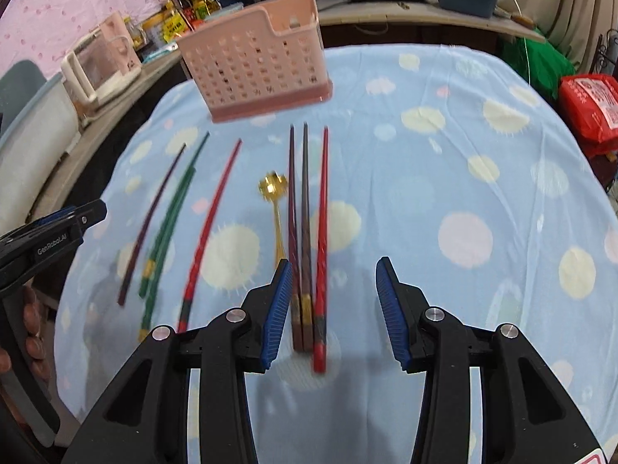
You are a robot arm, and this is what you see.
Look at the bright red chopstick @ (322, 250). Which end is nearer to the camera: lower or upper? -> The lower end.
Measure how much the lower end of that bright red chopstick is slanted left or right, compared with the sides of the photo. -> 2° left.
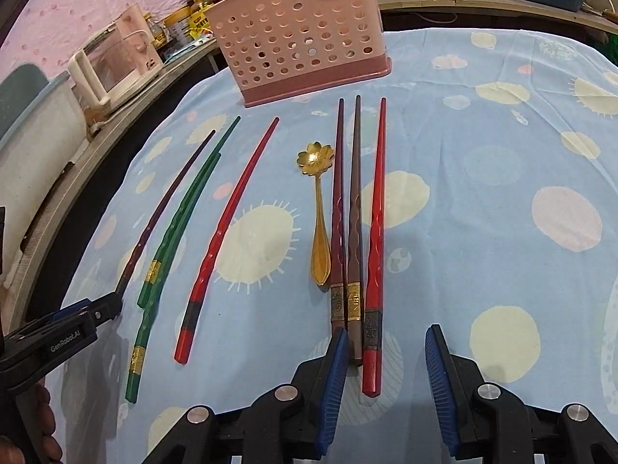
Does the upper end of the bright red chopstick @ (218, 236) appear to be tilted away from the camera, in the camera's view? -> Yep.
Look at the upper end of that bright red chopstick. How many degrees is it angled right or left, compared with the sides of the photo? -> 22° right.
